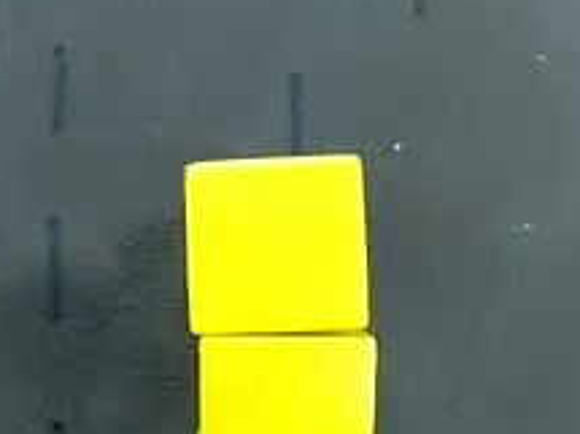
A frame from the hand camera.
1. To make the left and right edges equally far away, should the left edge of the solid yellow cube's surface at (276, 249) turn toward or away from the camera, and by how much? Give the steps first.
Normal (right, down, forward): x=0.04, y=-0.14, z=-0.99
Result: turn it 1° away from the camera
